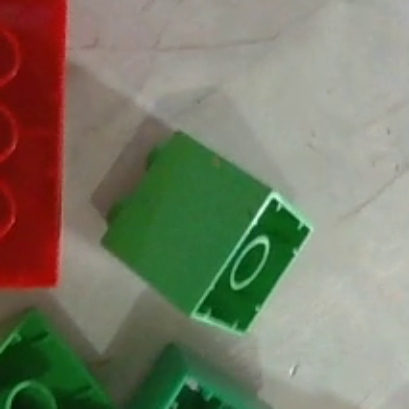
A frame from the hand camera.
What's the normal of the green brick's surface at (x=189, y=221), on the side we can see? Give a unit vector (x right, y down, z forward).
[-0.41, -0.26, -0.87]
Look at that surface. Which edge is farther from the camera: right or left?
left
